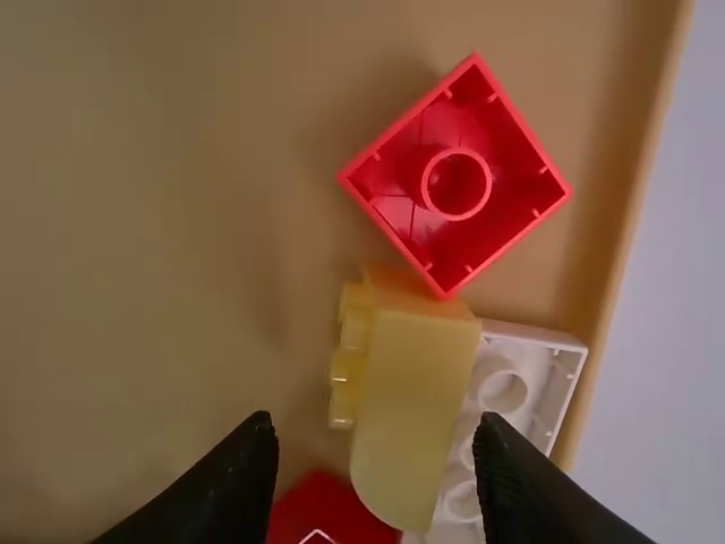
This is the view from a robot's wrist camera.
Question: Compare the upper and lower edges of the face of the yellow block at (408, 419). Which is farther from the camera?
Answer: The lower edge

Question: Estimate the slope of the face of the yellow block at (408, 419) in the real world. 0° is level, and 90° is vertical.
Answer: 3 deg

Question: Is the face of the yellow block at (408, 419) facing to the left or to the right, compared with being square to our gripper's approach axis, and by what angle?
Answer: To the right by 2 deg

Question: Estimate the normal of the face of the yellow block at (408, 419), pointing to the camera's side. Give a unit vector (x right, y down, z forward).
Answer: x=0.02, y=0.27, z=-0.96

